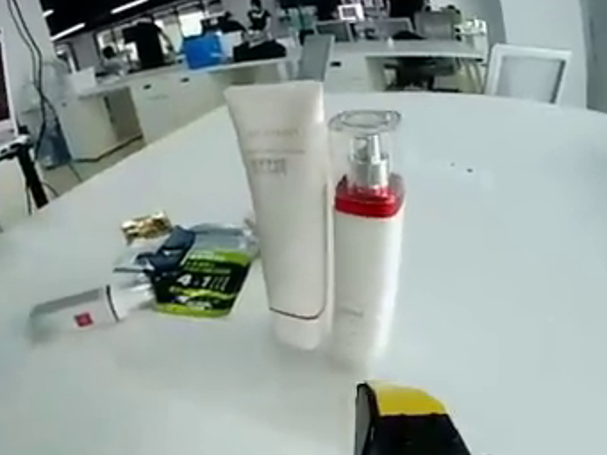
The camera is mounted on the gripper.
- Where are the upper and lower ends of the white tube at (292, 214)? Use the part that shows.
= (275, 80) and (295, 349)
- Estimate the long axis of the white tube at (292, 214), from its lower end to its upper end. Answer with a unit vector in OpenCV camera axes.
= [-0.05, -0.89, -0.44]
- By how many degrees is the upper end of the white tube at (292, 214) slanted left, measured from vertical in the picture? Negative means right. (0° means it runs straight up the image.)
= 4
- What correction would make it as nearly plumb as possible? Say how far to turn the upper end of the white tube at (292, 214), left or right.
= Turn it 2° left.
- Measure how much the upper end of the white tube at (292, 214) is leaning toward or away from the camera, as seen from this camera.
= 28° toward.
